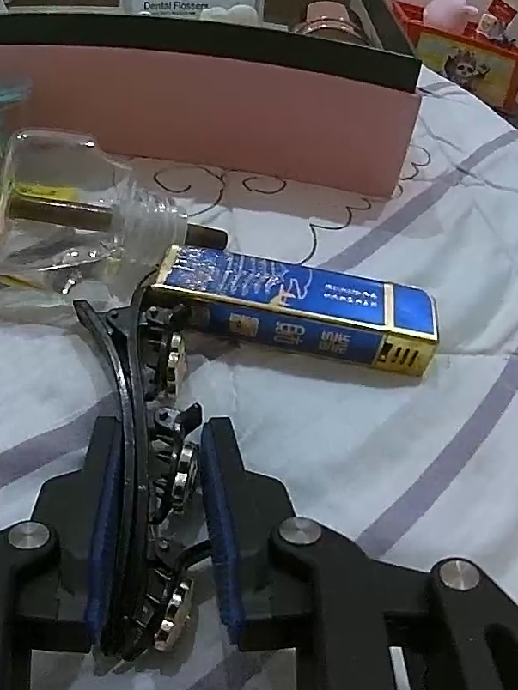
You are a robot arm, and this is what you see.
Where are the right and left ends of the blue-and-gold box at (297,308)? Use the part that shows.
(437,343) and (156,274)
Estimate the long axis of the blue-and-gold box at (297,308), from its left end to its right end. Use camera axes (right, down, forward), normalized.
(0.97, 0.25, -0.03)
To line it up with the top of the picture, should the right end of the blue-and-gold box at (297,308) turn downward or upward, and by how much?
Turn it up by 14°
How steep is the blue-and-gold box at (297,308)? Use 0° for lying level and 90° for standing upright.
1°
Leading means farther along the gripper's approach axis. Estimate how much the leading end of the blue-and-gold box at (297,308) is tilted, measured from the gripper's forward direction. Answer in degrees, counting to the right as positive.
-73
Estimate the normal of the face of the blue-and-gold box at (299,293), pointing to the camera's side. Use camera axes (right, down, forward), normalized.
(0.11, -0.61, -0.78)
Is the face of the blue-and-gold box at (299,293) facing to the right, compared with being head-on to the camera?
Yep
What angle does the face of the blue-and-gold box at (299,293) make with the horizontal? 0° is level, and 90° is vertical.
3°
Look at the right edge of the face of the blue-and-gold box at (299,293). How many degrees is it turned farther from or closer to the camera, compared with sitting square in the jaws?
Closer by 2°
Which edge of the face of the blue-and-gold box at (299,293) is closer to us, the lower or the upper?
Lower
